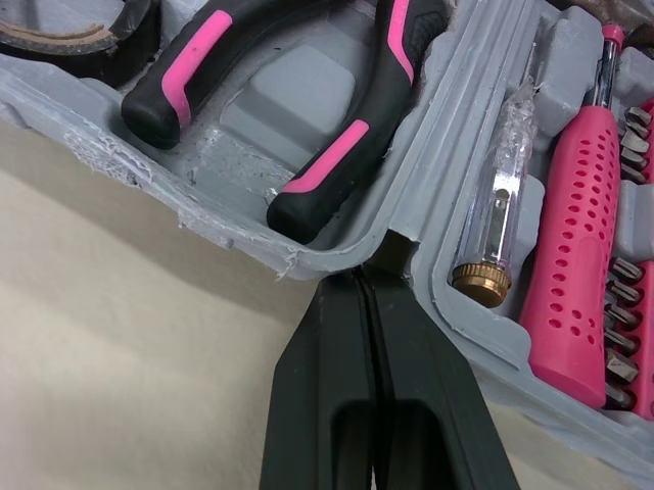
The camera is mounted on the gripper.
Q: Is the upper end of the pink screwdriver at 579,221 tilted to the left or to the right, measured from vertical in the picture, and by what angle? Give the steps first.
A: Ends: upper 609,25; lower 551,397
Result: Right by 9 deg
